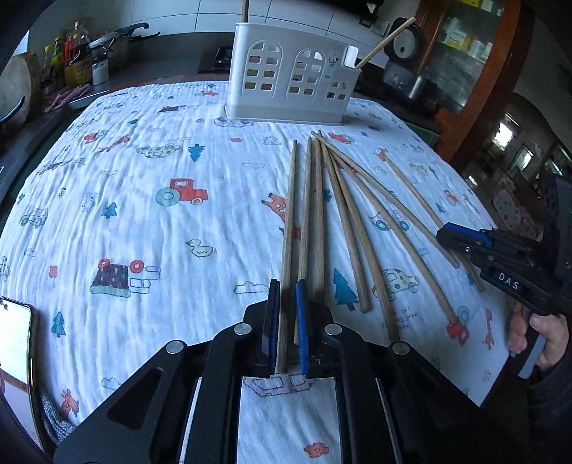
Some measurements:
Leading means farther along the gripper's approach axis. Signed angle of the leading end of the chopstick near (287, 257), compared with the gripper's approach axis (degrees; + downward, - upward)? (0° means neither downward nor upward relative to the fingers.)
-36
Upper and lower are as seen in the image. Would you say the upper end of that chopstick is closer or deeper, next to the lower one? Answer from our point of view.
deeper
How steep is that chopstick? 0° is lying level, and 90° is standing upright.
1°
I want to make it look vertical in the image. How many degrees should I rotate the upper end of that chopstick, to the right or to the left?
turn it 3° left
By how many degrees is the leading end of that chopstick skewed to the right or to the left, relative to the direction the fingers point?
3° right
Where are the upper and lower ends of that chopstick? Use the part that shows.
(294, 139) and (281, 373)
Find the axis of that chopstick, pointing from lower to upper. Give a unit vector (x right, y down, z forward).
x=0.05, y=-0.78, z=0.62
